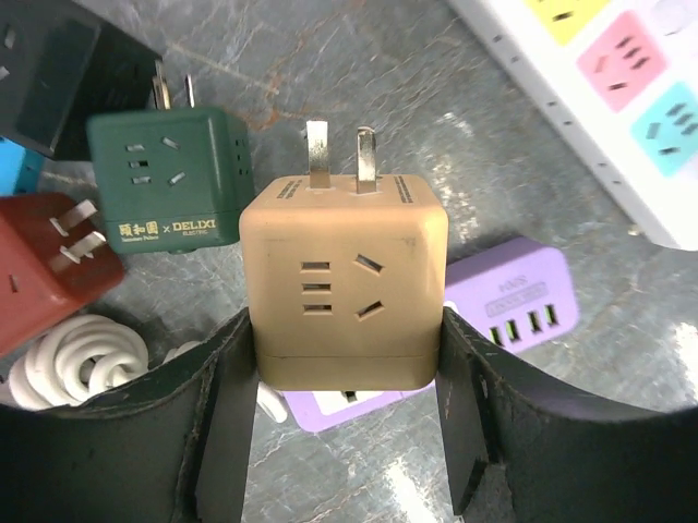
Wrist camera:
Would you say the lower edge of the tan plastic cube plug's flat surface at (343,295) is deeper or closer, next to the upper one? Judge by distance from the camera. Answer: deeper
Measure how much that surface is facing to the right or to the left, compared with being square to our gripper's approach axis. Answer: 0°
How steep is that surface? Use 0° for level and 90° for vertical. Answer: 9°
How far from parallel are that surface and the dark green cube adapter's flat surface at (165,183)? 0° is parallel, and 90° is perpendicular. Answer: 10°
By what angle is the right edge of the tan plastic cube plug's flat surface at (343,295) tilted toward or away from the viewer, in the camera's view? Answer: toward the viewer by 1°
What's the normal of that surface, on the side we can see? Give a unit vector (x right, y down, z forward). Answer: [-0.01, 0.36, -0.93]
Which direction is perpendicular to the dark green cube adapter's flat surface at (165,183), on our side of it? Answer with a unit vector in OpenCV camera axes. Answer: [0.05, 0.20, -0.98]
